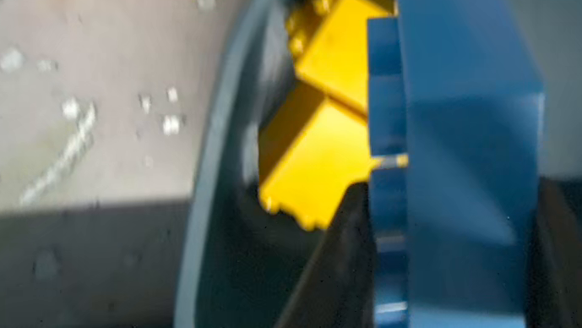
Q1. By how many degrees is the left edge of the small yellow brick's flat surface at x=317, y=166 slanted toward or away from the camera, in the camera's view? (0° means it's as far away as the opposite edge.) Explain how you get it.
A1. Normal (right, down, forward): (0.03, 0.57, -0.82)
Result: Toward the camera by 5°.

